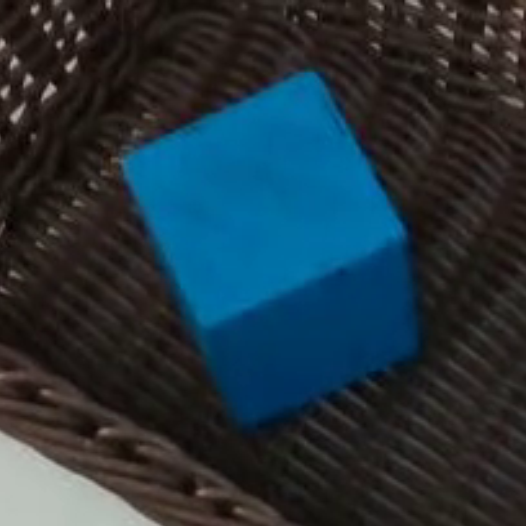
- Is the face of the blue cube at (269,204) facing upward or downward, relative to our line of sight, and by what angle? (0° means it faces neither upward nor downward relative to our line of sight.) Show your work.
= Normal (right, down, forward): x=-0.12, y=-0.55, z=-0.83
Result: Upward by 35 degrees.
